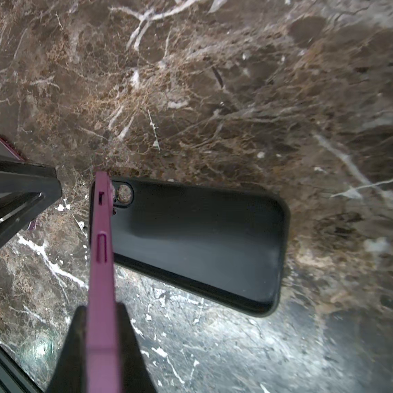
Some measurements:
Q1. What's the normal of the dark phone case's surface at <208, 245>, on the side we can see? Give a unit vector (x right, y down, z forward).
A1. [-0.26, 0.05, -0.96]

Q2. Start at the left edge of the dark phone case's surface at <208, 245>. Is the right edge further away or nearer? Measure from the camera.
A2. nearer

